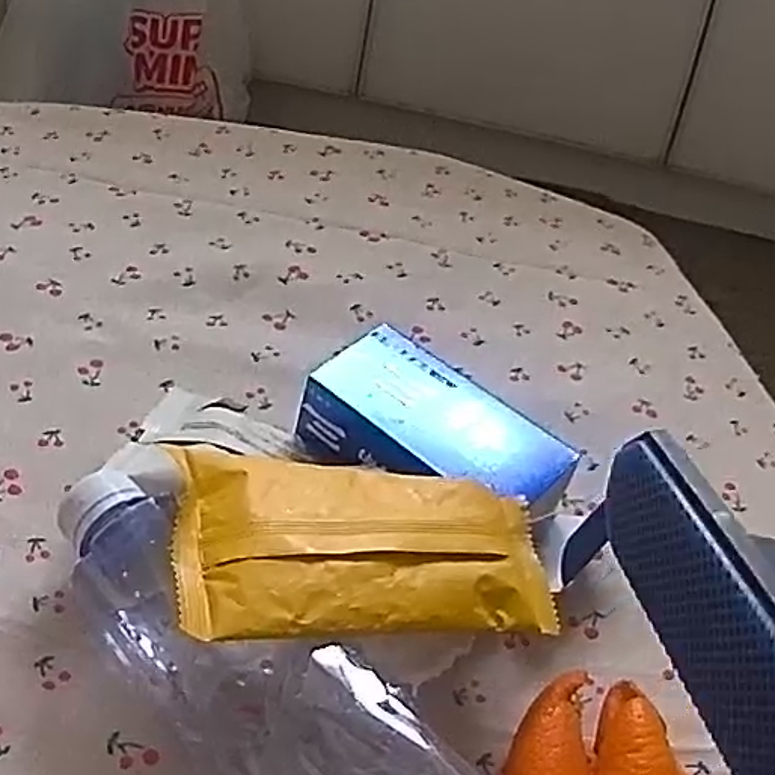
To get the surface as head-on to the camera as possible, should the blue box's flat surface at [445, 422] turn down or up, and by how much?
Turn it 47° down

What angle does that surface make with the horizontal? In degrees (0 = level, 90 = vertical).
1°

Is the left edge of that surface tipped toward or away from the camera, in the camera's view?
Toward

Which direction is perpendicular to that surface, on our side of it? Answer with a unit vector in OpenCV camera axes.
(0.19, -0.73, -0.65)

